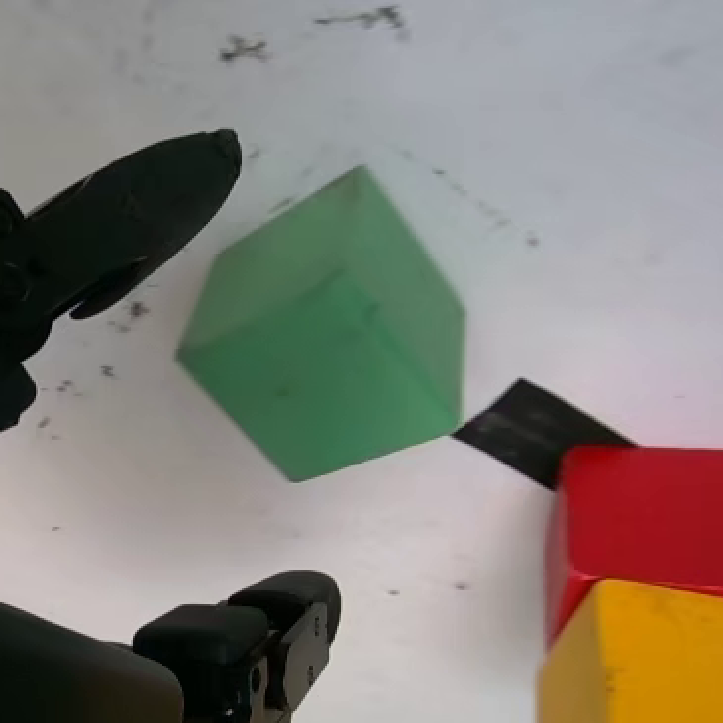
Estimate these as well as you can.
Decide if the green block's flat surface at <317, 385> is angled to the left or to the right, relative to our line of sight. left
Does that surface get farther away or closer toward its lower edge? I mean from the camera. farther away
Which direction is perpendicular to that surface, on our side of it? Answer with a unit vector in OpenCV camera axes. [-0.11, 0.63, -0.77]
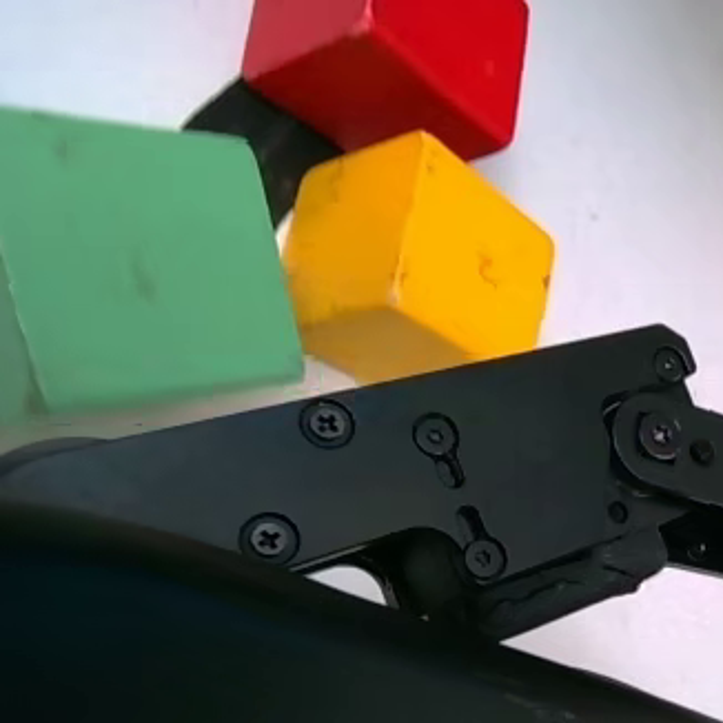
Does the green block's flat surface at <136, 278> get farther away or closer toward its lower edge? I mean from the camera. closer
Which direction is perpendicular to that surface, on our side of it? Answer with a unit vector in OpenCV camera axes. [0.64, -0.13, -0.75]
